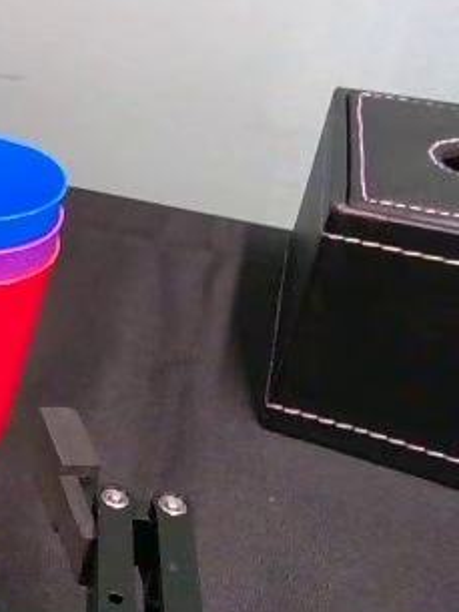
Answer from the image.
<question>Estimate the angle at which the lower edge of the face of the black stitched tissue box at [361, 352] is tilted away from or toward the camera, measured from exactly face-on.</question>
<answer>35 degrees away from the camera.</answer>
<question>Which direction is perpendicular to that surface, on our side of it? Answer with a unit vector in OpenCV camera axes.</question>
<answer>x=-0.11, y=0.53, z=-0.84</answer>
